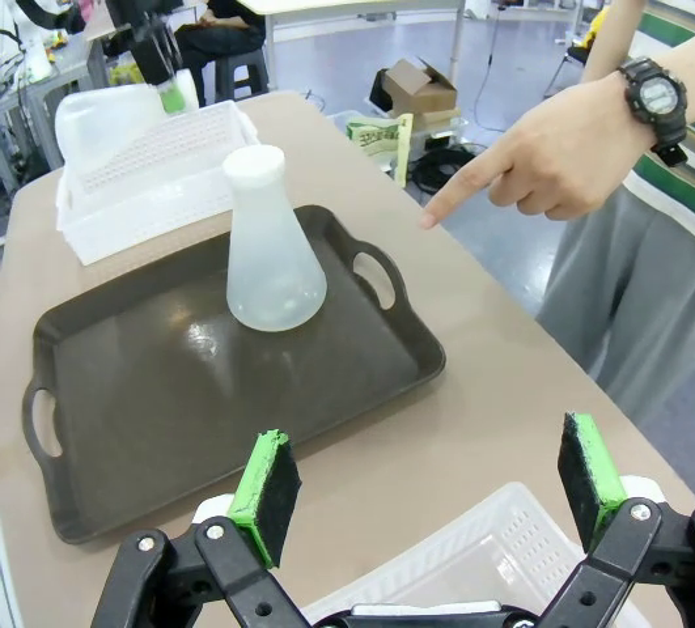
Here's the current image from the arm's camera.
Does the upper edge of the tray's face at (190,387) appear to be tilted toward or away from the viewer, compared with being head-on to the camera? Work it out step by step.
Normal (right, down, forward): x=-0.05, y=-0.65, z=-0.76
Result: Away
